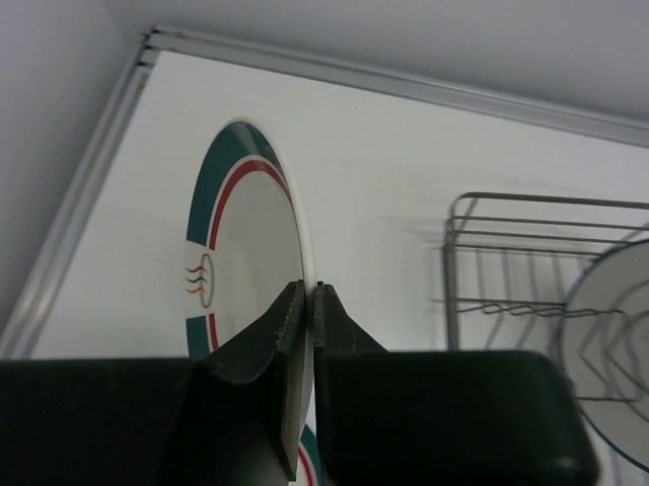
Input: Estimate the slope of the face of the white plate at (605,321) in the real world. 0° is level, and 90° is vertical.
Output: 33°.
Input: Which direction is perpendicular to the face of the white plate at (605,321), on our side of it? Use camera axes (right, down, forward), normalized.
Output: [-0.46, -0.09, -0.88]
